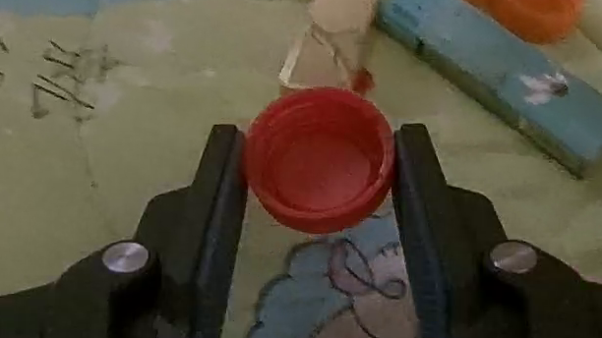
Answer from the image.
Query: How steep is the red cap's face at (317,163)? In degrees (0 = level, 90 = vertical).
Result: 20°
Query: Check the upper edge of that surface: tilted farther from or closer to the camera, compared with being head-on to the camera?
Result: farther
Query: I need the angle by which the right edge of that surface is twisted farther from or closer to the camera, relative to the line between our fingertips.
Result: 2° farther
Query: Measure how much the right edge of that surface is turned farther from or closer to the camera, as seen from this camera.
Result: 3° farther
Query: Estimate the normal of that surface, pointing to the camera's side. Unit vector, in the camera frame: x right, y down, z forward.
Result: [0.02, -0.16, -0.99]
